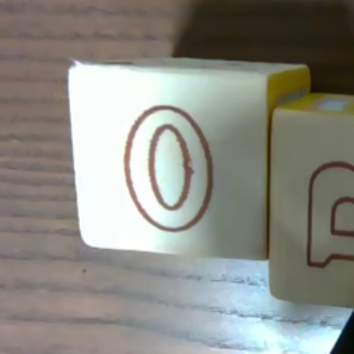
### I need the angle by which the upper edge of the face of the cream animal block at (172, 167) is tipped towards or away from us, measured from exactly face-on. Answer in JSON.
{"direction": "towards", "degrees": 14}

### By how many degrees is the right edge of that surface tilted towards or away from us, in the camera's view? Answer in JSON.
{"direction": "towards", "degrees": 29}

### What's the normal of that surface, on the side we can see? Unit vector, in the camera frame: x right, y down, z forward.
(-0.46, 0.24, -0.85)

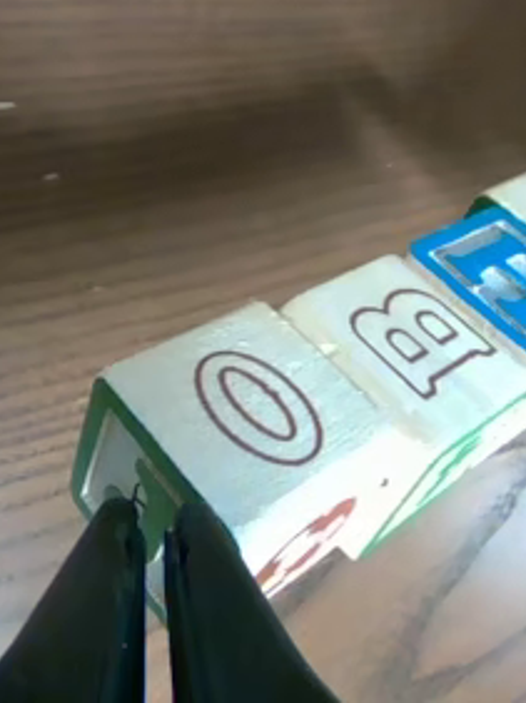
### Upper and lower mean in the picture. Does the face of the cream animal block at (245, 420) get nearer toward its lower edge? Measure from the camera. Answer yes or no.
yes

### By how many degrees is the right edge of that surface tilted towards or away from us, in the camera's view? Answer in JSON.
{"direction": "away", "degrees": 19}

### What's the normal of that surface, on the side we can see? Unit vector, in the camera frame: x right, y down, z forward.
(0.29, -0.59, -0.76)

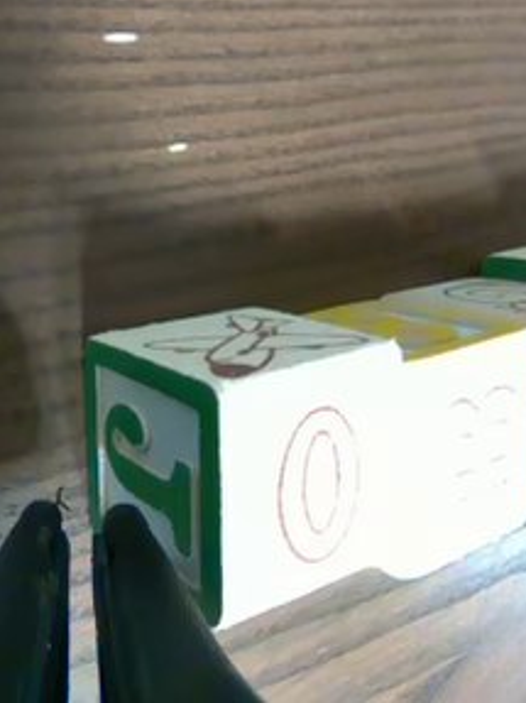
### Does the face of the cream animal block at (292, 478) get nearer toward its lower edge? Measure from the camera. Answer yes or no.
no

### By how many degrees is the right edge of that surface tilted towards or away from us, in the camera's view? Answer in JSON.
{"direction": "away", "degrees": 45}

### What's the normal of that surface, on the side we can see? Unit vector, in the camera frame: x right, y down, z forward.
(0.66, 0.18, -0.73)

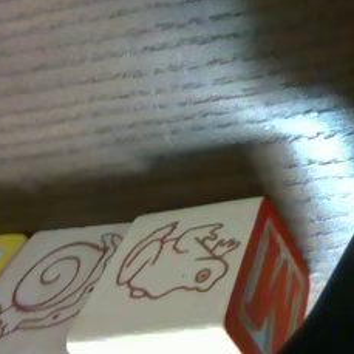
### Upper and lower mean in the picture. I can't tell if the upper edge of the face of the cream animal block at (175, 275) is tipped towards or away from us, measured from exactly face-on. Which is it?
away

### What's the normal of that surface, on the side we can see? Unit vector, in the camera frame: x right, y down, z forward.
(-0.40, -0.73, -0.56)

